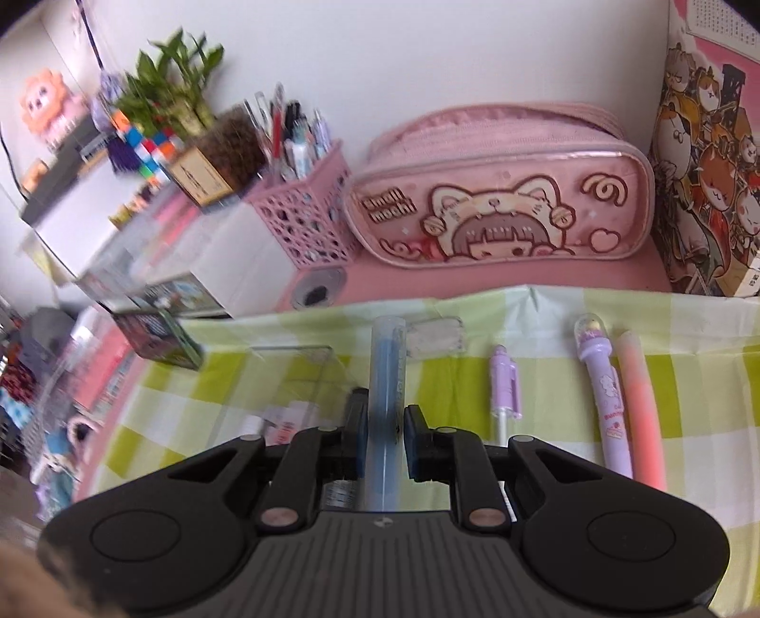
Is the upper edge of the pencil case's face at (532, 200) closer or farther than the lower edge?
closer
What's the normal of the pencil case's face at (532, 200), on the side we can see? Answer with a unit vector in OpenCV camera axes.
(-0.21, 0.74, -0.64)
